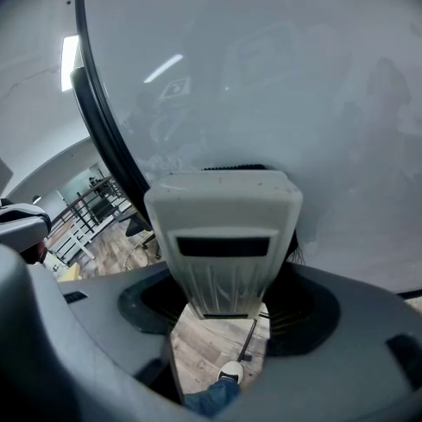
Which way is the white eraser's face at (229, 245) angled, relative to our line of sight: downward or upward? down
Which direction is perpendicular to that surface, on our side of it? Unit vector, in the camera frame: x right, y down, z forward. x=-0.10, y=0.47, z=-0.88
